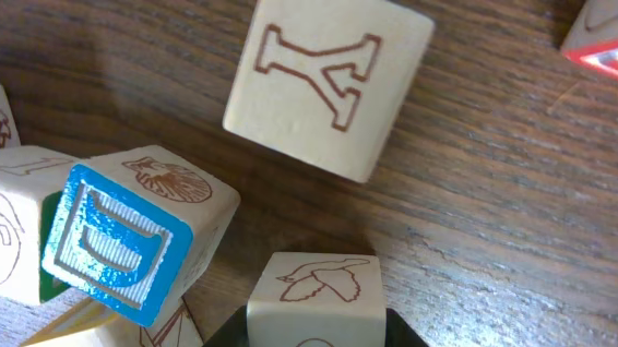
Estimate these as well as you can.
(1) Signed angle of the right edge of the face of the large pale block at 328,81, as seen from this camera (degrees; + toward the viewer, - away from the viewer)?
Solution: 5
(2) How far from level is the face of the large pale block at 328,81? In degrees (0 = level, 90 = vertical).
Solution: 0°
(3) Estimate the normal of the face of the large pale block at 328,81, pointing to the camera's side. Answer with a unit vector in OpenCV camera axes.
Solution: x=-0.14, y=0.19, z=-0.97
